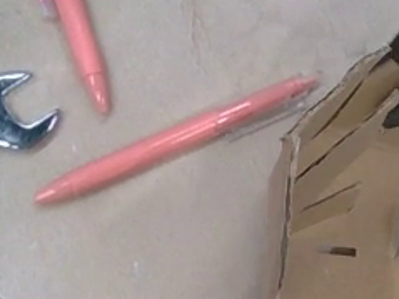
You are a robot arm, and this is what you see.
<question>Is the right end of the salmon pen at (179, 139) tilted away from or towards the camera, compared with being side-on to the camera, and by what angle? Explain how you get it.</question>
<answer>Ends: right (317, 79); left (36, 202)
Axis, left to right (right, down, forward): [0.87, -0.39, 0.29]
Result: 16° away from the camera</answer>
